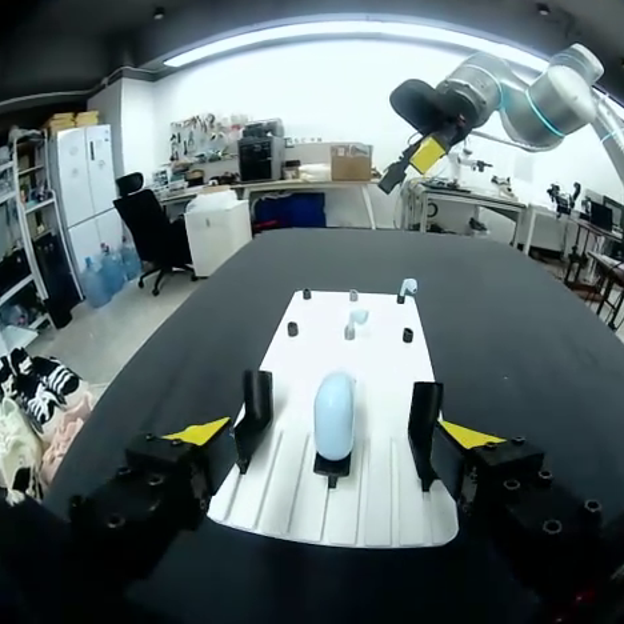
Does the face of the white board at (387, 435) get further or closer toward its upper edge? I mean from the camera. further
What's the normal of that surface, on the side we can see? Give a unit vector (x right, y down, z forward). x=-0.05, y=-0.85, z=-0.52
